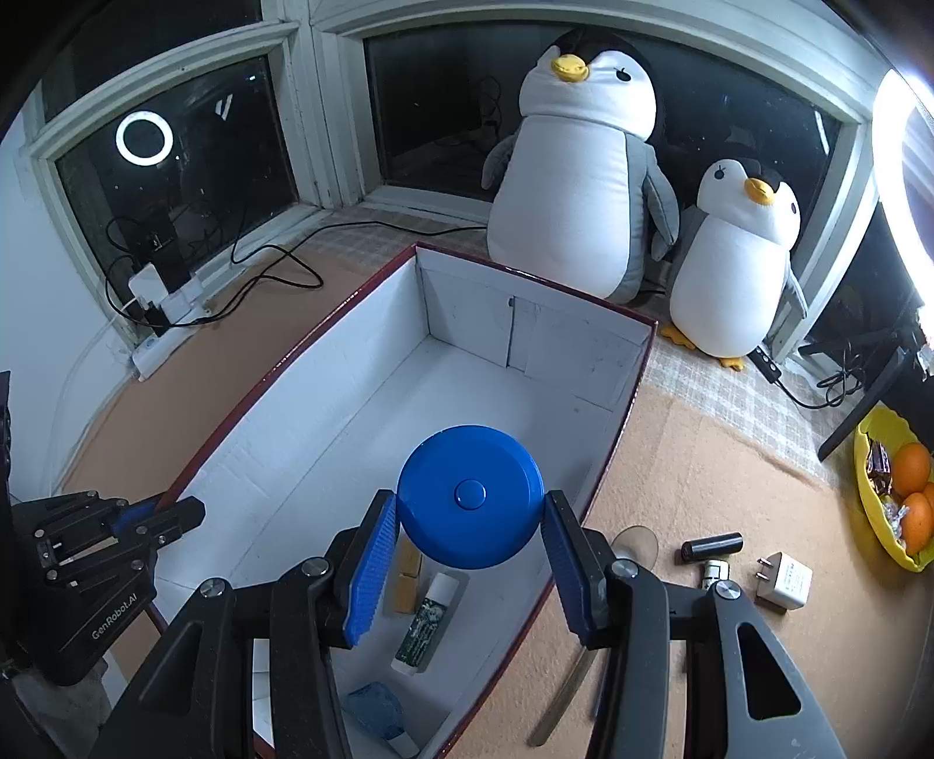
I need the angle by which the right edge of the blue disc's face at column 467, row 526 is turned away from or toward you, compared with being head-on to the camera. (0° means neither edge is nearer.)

4 degrees toward.

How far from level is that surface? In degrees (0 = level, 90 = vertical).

16 degrees.

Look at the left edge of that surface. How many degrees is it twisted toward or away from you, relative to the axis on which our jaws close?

4 degrees away.

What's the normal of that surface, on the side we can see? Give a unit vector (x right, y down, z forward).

x=-0.06, y=-0.39, z=-0.92

